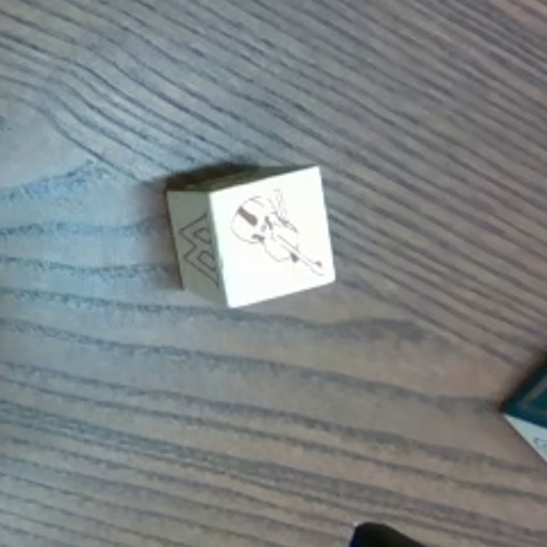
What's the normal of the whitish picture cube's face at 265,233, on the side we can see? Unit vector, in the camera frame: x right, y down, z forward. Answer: x=0.48, y=0.11, z=-0.87
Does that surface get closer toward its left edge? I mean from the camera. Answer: yes
